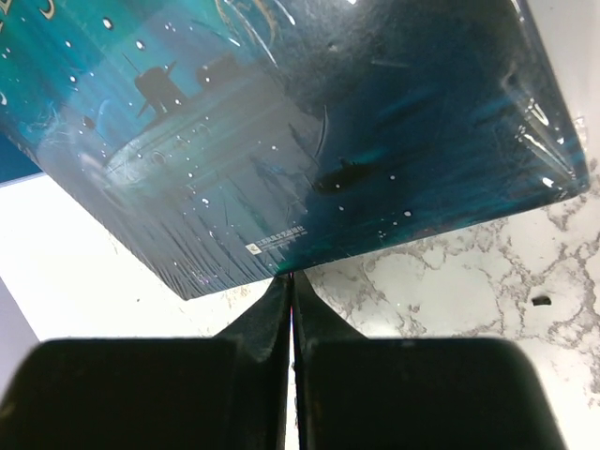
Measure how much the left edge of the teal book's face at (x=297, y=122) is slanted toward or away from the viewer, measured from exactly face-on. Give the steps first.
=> Normal (right, down, forward): [-0.30, 0.62, -0.73]
Result: 19° away
